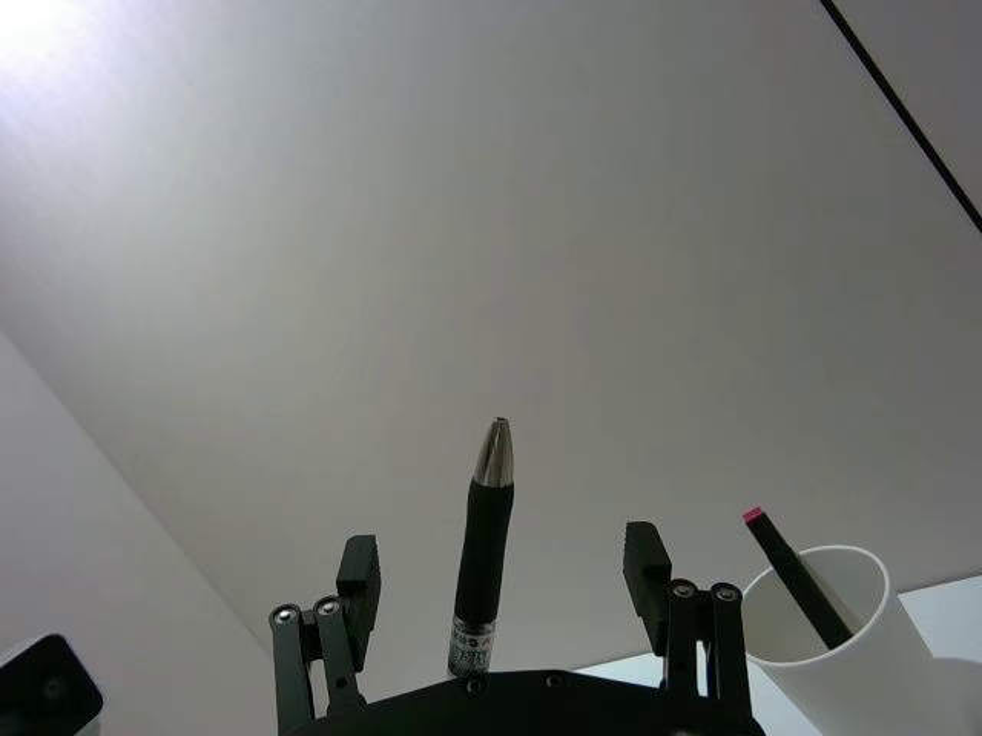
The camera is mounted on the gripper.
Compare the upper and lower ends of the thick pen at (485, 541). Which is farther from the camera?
the lower end
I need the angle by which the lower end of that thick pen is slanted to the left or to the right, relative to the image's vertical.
to the left by 8°
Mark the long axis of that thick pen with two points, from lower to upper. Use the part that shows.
(466, 678) and (502, 417)
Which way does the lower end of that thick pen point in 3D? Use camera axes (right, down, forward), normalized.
(-0.13, 0.97, 0.20)
